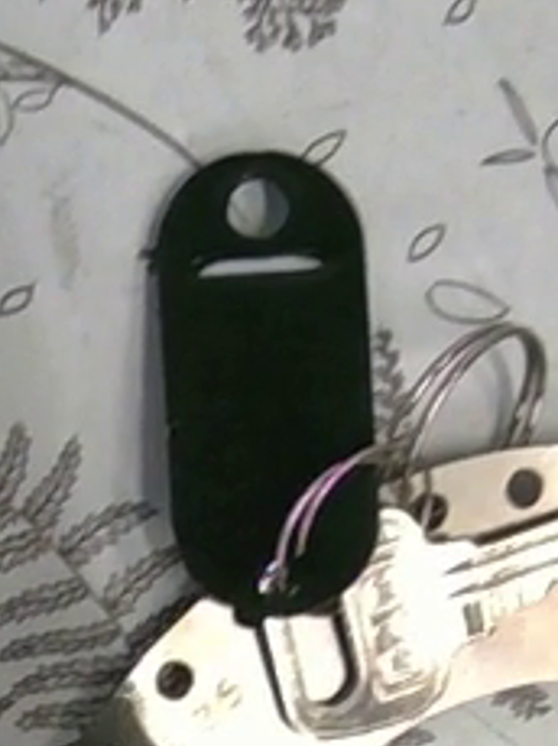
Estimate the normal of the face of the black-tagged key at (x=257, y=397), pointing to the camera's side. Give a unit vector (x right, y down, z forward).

(0.13, -0.15, -0.98)

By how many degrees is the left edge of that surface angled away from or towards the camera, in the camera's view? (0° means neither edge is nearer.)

Towards by 6 degrees

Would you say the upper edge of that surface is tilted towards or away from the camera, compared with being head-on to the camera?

Away

